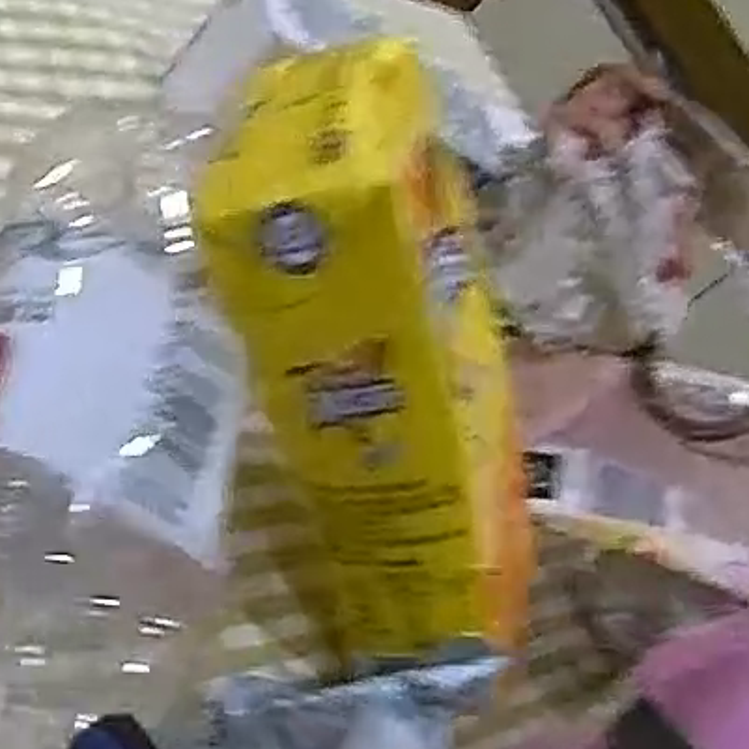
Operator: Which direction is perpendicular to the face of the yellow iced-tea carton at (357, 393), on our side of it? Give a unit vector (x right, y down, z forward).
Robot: (-0.06, 0.60, -0.80)
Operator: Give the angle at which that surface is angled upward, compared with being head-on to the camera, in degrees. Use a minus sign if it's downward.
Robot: -38
